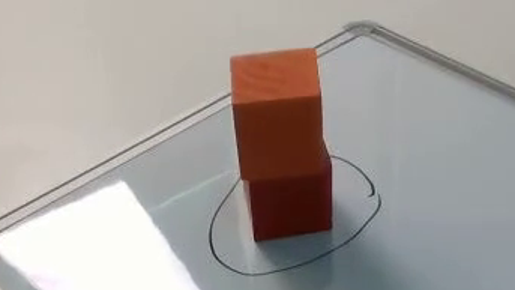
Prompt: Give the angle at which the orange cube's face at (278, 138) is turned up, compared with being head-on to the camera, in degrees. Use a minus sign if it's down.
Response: -34

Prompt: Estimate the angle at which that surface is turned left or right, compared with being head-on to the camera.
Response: right by 6°

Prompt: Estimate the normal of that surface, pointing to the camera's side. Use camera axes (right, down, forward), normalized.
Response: (0.07, 0.56, -0.83)

